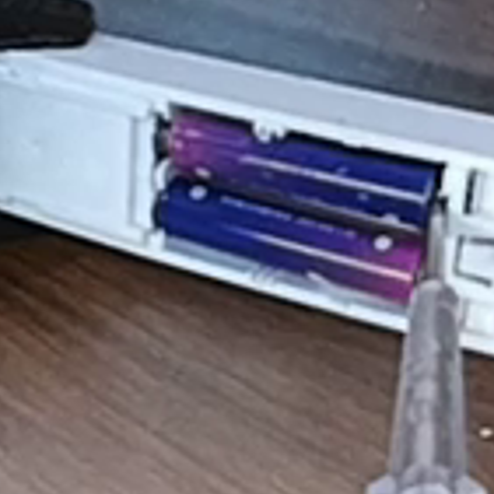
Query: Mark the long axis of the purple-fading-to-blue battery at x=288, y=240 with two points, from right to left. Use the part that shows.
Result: x=420, y=275 and x=157, y=202
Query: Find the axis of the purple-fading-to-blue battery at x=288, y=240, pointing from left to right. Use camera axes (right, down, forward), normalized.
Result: (0.88, 0.25, -0.41)
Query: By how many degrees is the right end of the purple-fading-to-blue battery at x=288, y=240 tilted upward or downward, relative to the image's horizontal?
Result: 15 degrees down
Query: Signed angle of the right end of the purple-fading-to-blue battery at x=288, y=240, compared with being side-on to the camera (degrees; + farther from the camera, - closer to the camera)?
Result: -23
